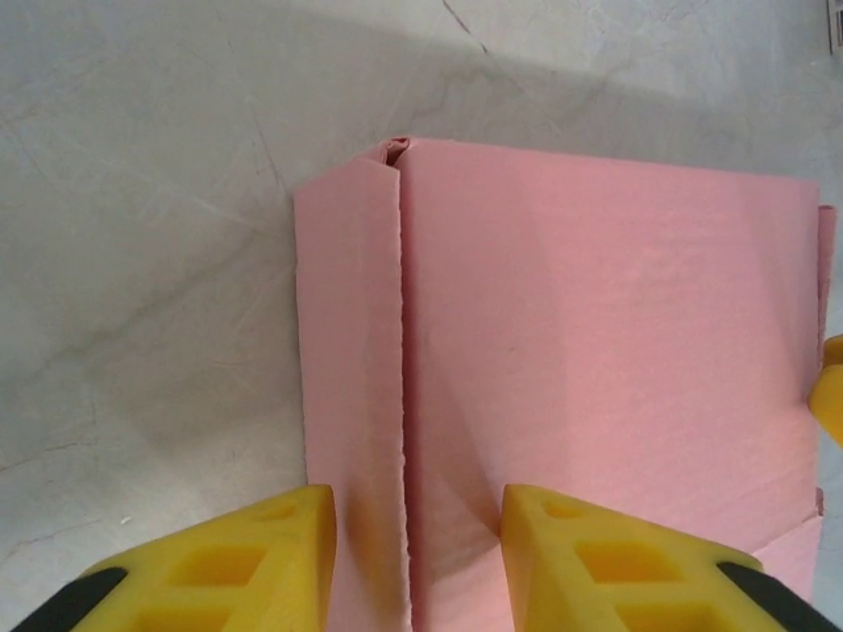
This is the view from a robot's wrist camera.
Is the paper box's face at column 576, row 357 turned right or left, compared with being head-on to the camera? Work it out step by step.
Normal (right, down, forward): x=0.52, y=0.06, z=-0.85
Result: Right
